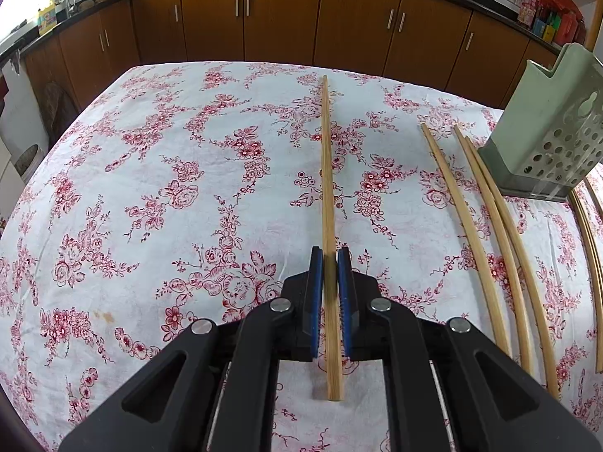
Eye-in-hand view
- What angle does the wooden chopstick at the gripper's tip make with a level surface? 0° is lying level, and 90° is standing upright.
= 0 degrees
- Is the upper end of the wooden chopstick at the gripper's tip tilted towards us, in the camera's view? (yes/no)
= no
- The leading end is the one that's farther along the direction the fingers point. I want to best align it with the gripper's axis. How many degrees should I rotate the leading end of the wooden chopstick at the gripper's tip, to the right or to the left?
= turn it right by 2 degrees
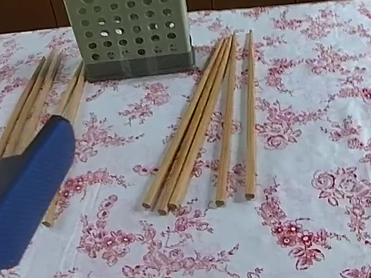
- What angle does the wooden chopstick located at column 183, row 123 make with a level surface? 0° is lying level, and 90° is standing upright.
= 0 degrees
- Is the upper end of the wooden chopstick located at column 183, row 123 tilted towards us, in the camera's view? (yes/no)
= no
